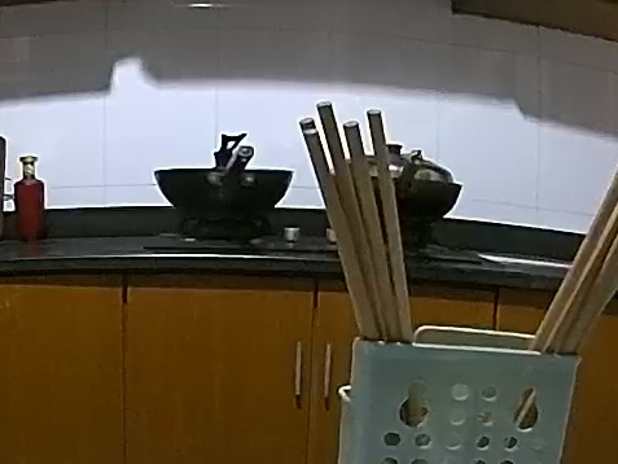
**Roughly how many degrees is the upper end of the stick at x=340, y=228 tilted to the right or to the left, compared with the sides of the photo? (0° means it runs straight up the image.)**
16 degrees to the left

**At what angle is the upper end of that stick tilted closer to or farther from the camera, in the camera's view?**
24 degrees closer to the camera

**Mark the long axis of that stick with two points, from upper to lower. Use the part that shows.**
x=306, y=118 and x=371, y=339

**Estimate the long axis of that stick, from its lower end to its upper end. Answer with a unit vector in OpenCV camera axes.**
[-0.26, -0.88, -0.39]

